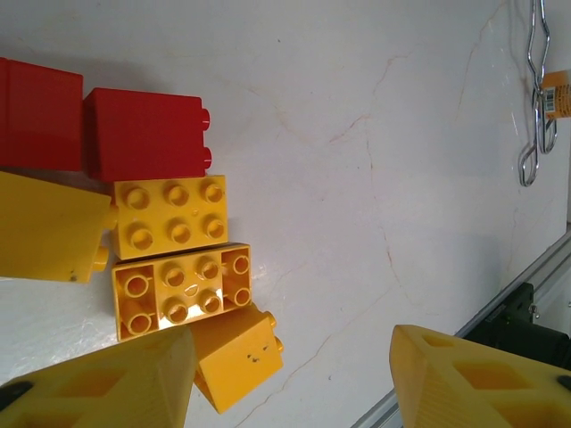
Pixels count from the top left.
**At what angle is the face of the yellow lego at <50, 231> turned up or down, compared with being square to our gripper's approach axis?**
17 degrees up

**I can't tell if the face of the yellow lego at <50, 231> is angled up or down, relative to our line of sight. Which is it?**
Down

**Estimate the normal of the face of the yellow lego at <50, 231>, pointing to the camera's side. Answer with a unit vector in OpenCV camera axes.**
x=0.60, y=0.11, z=-0.80

